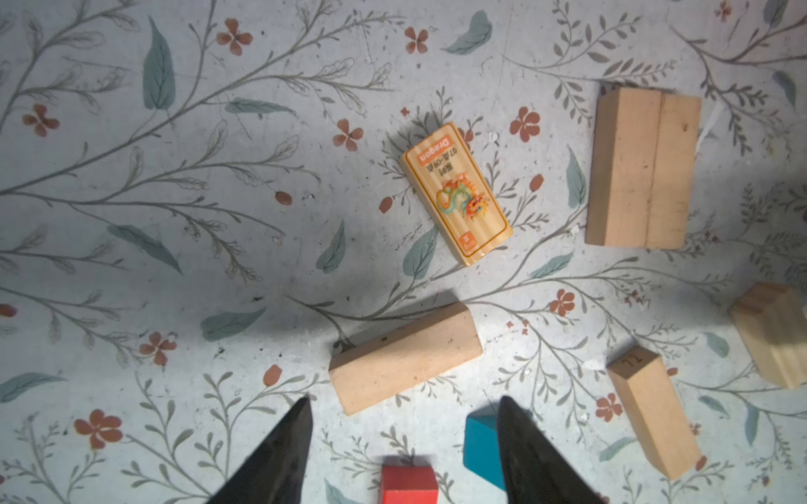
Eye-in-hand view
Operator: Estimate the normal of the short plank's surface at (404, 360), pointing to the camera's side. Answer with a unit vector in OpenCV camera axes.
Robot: [0.14, 0.10, -0.99]
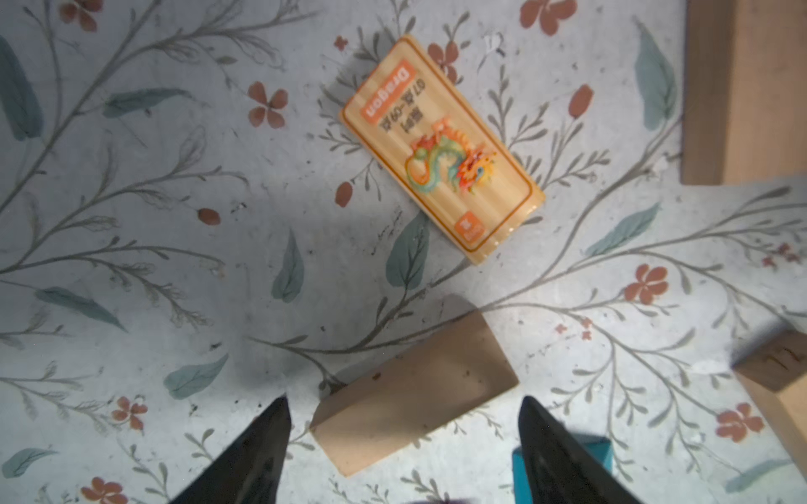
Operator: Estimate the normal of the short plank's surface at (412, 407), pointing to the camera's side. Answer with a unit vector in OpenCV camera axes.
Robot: [-0.02, 0.23, -0.97]
